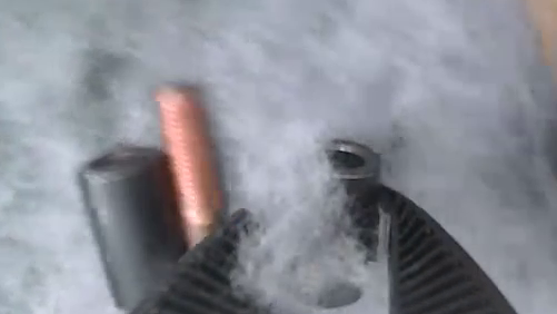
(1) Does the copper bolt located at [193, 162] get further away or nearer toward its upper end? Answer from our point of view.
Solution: nearer
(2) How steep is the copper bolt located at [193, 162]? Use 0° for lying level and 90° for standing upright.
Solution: 4 degrees
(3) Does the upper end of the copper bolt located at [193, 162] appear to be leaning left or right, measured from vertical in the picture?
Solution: left
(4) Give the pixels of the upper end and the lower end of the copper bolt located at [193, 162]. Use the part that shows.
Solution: [178, 84] and [209, 240]
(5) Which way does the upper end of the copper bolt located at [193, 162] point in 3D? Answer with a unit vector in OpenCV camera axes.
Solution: [-0.16, -0.95, -0.28]
